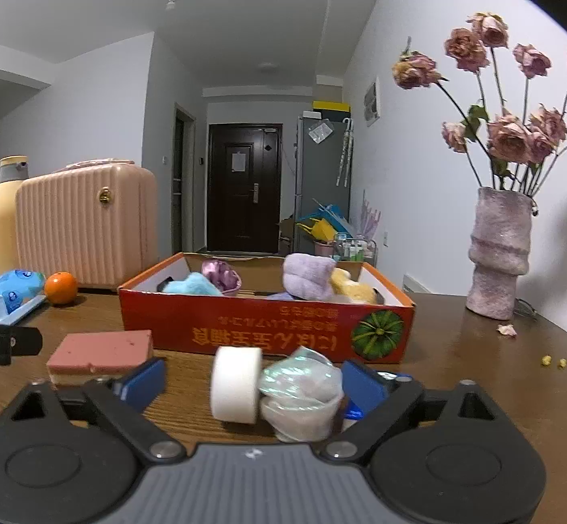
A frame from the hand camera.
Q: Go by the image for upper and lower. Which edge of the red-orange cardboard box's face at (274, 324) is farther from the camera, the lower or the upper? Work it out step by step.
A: Normal (right, down, forward): [0.00, 0.24, -0.97]
Result: the lower edge
